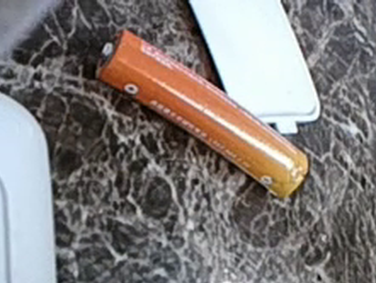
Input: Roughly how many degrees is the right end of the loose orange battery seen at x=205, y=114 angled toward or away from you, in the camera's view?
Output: 22 deg away
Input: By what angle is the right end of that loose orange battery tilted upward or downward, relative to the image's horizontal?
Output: 35 deg down
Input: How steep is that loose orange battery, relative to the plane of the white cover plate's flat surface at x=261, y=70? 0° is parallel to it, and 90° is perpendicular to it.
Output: 1 deg
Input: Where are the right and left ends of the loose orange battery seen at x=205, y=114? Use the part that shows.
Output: x=300, y=185 and x=105, y=50
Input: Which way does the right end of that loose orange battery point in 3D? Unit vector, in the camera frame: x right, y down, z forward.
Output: (0.79, 0.50, 0.35)
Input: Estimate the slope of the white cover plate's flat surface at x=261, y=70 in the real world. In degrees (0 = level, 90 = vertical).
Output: 1 deg
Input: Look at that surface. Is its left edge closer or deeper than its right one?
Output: closer
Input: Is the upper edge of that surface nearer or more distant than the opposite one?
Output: more distant
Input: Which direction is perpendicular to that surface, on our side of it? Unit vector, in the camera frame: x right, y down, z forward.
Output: (0.56, -0.30, -0.78)
